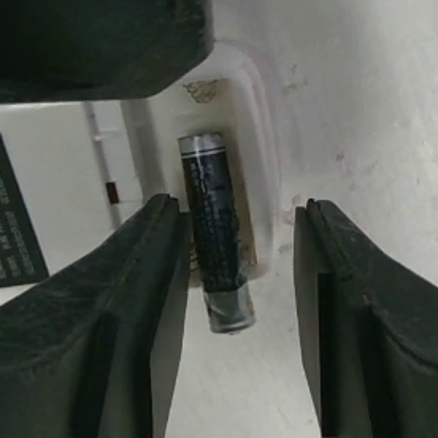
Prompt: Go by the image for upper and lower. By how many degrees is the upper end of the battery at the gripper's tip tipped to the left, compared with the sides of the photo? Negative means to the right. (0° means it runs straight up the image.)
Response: 8

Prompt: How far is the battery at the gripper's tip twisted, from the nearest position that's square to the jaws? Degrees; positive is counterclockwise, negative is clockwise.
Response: 10

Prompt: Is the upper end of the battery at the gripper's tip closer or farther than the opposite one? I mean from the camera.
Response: closer

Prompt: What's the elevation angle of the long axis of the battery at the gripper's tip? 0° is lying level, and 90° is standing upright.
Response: 17 degrees

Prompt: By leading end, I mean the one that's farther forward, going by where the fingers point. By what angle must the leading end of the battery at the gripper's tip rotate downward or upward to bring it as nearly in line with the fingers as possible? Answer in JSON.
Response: {"turn": "down", "degrees": 48}

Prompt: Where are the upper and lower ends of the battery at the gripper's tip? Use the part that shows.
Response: 201,134 and 231,333

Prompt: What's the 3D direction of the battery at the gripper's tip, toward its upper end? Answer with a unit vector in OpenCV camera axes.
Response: x=-0.14, y=-0.95, z=-0.27

